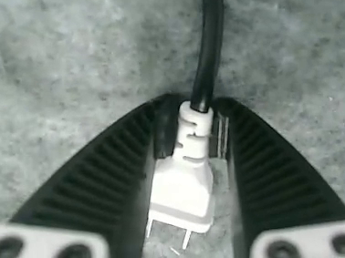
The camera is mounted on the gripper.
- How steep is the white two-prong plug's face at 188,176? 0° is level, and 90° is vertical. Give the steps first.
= Normal (right, down, forward): (-0.16, 0.55, -0.82)
Up: (-0.12, 0.62, -0.77)
Result: 5 deg
